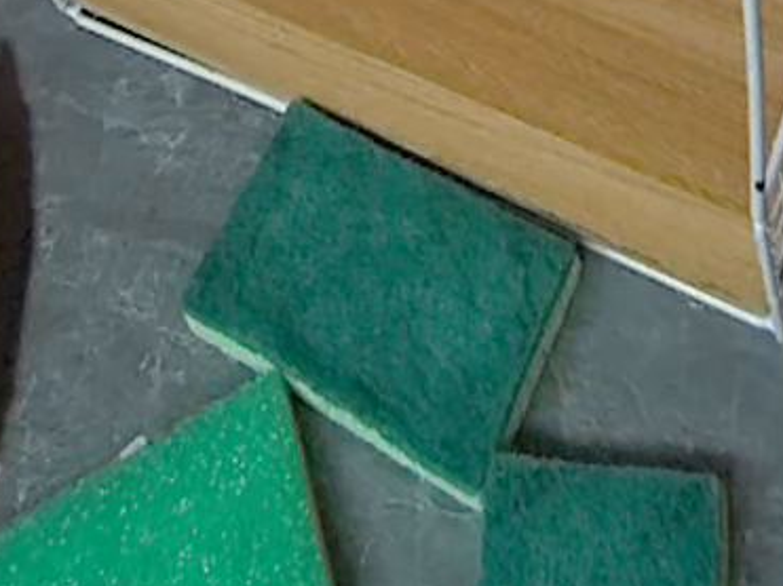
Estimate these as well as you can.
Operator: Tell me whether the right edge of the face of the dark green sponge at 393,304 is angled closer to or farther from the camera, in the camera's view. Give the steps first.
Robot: Normal (right, down, forward): [-0.23, -0.35, -0.91]
Result: closer to the camera
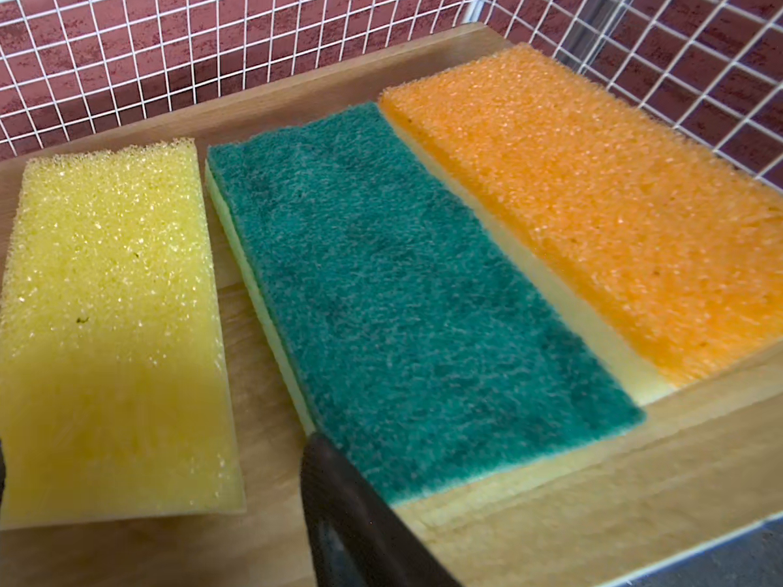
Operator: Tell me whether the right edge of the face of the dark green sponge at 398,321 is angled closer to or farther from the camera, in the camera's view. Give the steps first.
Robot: Normal (right, down, forward): [0.28, -0.49, -0.82]
Result: farther from the camera
